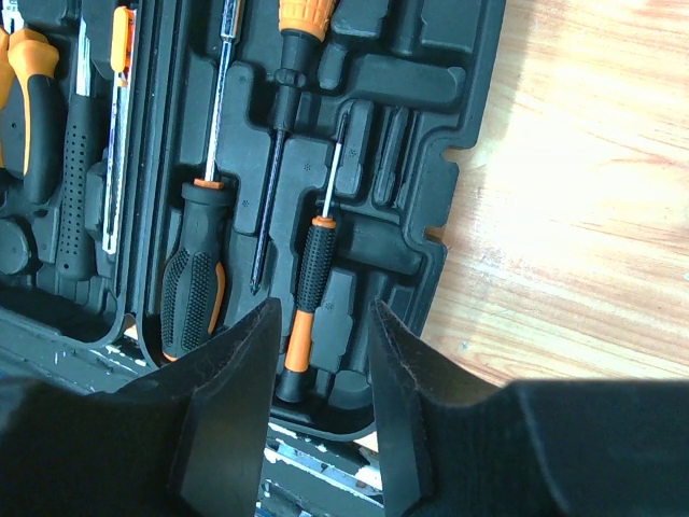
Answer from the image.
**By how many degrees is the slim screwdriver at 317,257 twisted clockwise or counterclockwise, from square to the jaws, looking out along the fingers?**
14 degrees CW

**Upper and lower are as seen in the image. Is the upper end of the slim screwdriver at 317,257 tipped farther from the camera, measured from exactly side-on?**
no

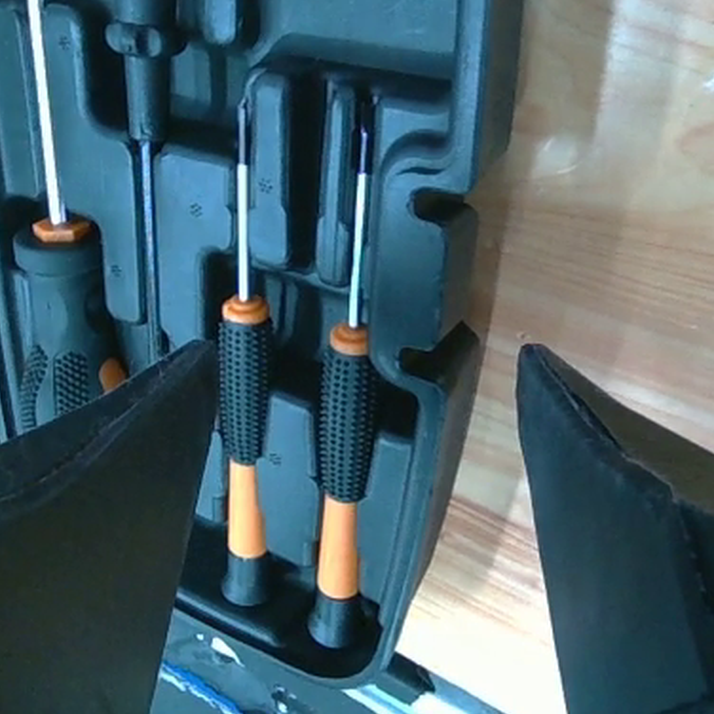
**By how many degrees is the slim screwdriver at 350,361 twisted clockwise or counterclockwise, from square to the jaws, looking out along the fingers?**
5 degrees CW

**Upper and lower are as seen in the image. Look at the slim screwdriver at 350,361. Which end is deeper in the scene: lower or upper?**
lower

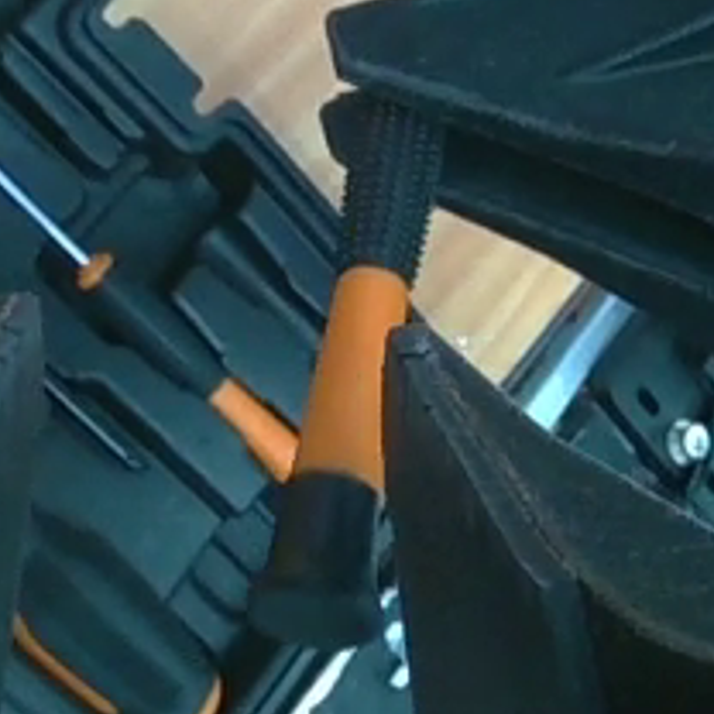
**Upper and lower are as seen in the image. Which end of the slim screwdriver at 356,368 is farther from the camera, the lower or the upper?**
upper

